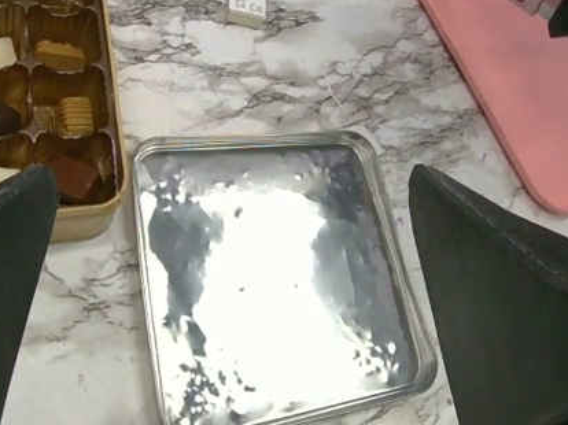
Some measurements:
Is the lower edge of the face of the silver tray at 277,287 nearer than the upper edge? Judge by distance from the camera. Yep
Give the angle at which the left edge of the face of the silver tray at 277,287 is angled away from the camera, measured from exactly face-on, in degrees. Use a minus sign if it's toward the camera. -22
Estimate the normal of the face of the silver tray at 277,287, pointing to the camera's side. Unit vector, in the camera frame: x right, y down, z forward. (0.38, -0.32, -0.87)
